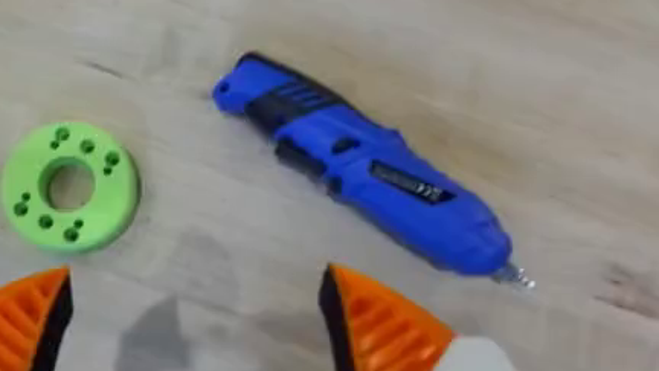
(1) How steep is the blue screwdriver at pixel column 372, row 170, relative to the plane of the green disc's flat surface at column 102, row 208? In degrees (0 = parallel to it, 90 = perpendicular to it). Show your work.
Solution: Ends: right column 532, row 287; left column 228, row 66
Axis, left to right (right, down, forward): (0.79, 0.61, -0.08)
Other normal: (0.19, -0.25, -0.95)
Result: 4 deg
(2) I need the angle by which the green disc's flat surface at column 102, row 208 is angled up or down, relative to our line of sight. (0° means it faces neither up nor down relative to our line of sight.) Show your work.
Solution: Normal (right, down, forward): (0.19, -0.25, -0.95)
Result: up by 13 deg
